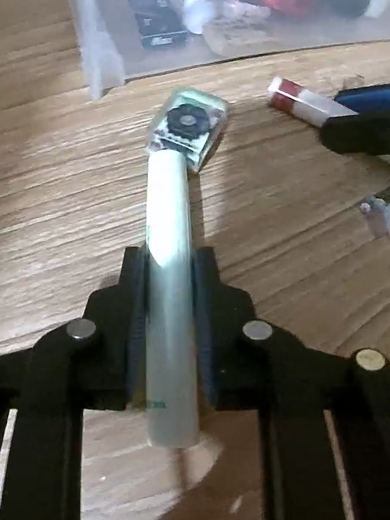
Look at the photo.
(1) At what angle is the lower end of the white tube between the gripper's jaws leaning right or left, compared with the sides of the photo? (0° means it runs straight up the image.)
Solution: 2° right
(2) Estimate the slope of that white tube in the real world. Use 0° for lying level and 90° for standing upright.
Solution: 2°
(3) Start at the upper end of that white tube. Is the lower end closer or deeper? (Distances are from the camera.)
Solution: closer
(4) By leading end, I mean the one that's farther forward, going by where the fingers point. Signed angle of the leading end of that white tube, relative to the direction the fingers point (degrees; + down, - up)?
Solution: -41
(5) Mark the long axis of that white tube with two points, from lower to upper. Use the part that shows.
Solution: (175, 448) and (165, 150)
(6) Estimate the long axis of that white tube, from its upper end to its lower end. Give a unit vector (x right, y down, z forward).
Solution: x=0.06, y=0.94, z=-0.33
